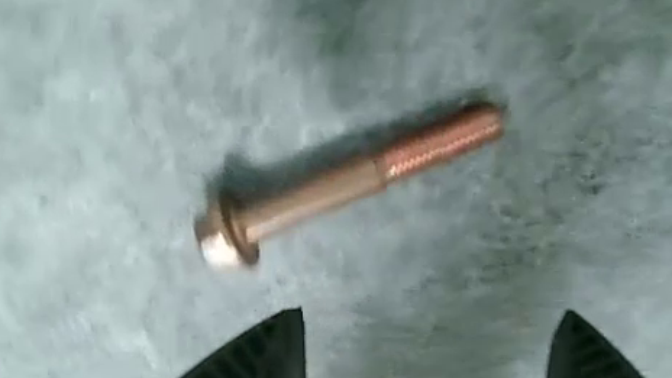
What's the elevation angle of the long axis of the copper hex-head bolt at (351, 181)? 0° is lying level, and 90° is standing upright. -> 2 degrees.
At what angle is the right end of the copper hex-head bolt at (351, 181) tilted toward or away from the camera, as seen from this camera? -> Toward by 11 degrees.
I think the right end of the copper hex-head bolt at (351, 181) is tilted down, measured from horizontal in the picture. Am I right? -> No.
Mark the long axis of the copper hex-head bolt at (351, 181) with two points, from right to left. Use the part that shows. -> (506, 113) and (199, 247)
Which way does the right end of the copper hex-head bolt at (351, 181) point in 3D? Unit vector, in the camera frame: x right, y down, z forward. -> x=0.90, y=-0.39, z=-0.20
